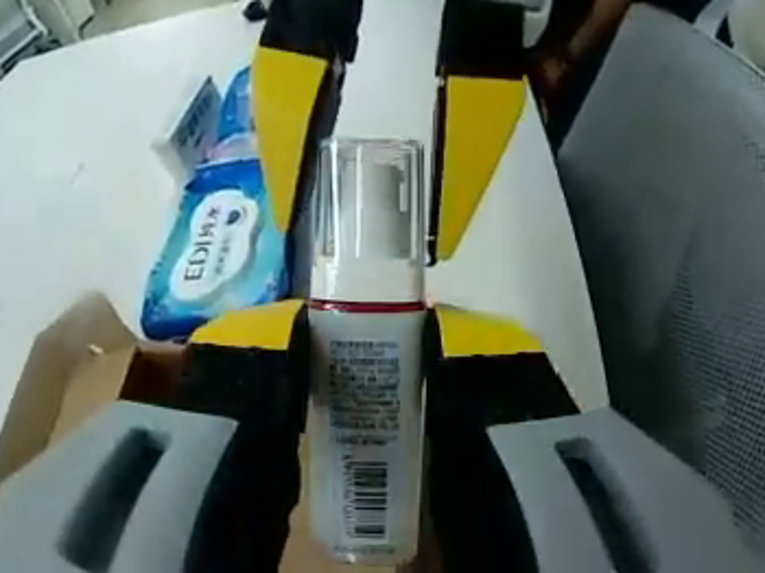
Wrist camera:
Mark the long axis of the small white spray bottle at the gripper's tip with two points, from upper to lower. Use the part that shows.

378,140 and 351,562

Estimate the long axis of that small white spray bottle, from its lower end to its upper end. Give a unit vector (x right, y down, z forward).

[0.05, -1.00, -0.01]

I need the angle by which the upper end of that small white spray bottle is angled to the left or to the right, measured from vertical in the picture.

4 deg to the right

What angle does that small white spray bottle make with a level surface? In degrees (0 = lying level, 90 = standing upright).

29 deg

